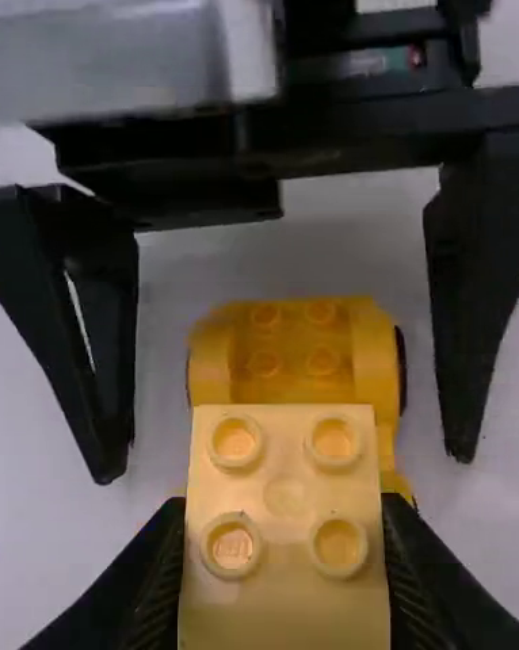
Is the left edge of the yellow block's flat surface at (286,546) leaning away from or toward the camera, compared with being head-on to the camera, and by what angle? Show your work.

Normal (right, down, forward): x=-0.05, y=-0.44, z=-0.89
Result: 0°

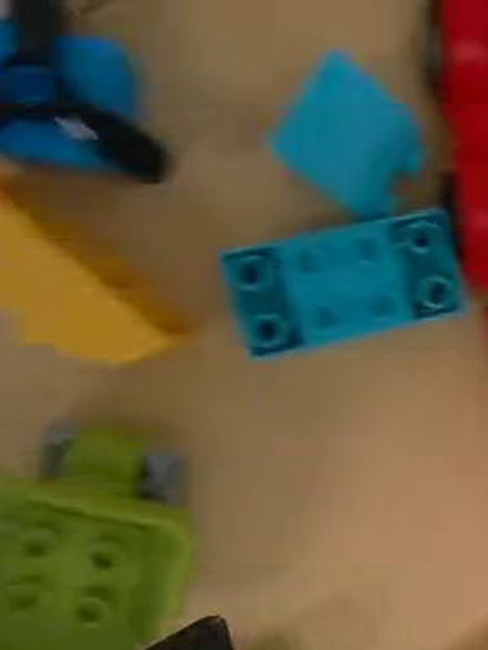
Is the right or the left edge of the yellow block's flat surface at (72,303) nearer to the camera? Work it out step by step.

Normal (right, down, forward): x=-0.18, y=0.06, z=-0.98
Result: the right edge

